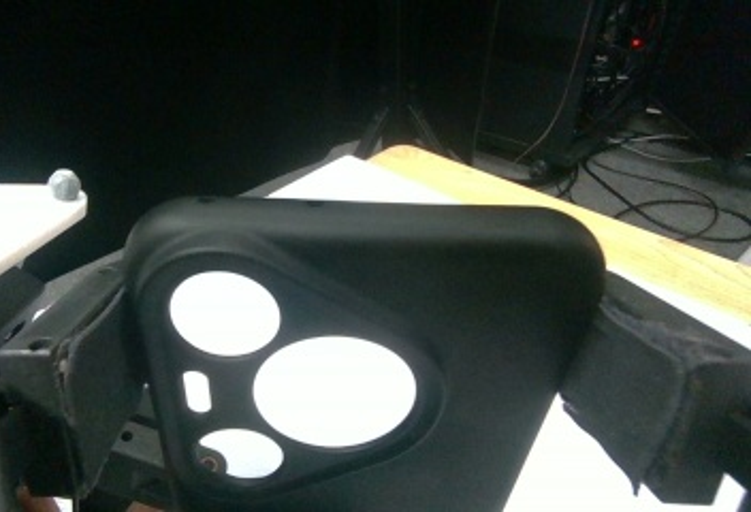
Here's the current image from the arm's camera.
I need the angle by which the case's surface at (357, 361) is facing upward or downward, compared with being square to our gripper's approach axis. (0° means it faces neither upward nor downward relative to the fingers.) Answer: downward by 6 deg
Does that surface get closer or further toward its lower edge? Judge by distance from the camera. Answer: further
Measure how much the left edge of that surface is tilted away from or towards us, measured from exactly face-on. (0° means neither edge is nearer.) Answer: towards us by 6 deg
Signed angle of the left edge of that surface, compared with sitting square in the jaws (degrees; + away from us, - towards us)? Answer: 2
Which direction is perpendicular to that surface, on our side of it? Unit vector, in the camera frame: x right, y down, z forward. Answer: [0.12, 0.41, -0.90]
